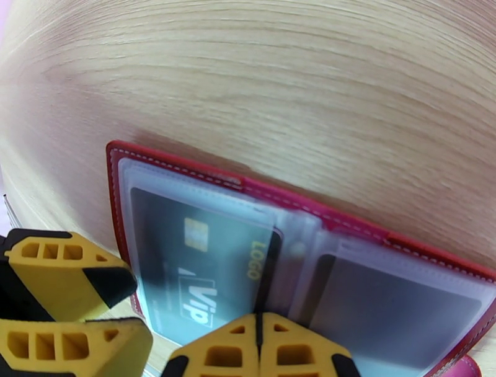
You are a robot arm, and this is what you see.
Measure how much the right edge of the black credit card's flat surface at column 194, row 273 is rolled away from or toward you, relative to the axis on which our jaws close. 19° toward me.
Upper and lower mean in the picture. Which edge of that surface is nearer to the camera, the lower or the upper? The upper edge.
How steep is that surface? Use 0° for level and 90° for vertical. 5°.
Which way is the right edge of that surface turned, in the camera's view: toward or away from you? Toward me.
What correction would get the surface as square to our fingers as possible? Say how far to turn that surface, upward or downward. Turn it 6° downward.
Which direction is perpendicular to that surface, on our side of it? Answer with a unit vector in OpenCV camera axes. (-0.36, 0.32, -0.87)
